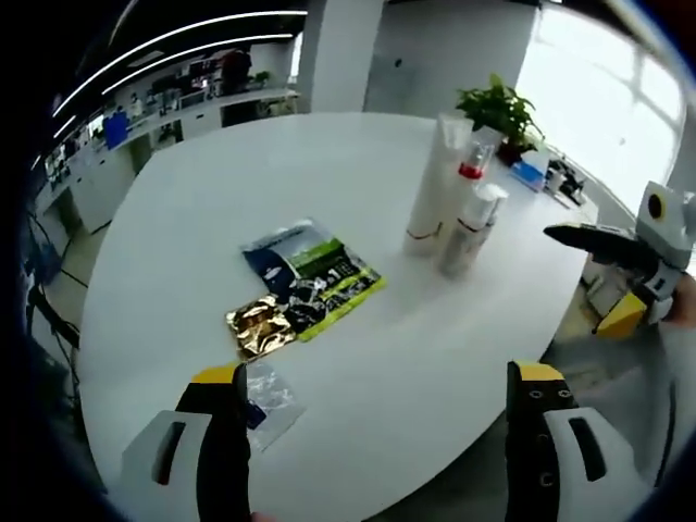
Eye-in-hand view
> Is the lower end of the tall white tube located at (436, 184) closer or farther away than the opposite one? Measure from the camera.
farther away
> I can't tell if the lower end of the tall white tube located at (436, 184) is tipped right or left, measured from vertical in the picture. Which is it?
left
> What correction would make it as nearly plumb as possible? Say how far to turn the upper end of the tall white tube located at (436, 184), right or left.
turn it 2° right
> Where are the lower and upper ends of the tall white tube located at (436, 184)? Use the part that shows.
(414, 255) and (454, 114)
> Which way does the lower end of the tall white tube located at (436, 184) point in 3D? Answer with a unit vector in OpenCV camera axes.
x=-0.04, y=0.70, z=0.71
